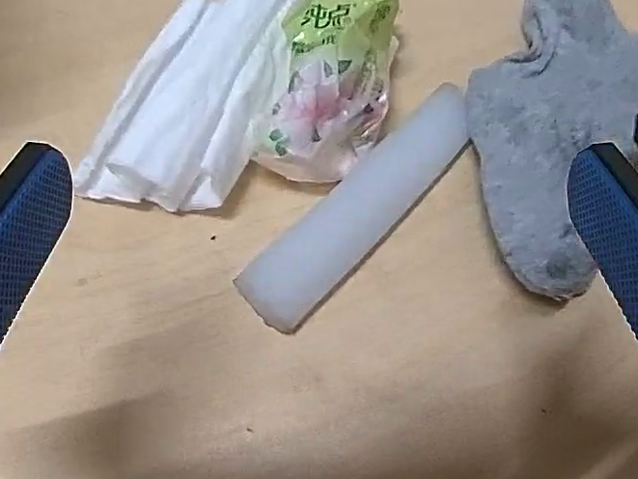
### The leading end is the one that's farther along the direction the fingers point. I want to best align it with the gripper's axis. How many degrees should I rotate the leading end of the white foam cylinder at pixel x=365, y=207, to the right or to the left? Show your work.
Ends: upper x=468, y=92; lower x=256, y=315
Axis, lower to upper (right, down, forward): [0.64, -0.66, 0.39]
Fingers: [-0.01, -0.66, 0.76]
Result: Turn it 42° to the left.

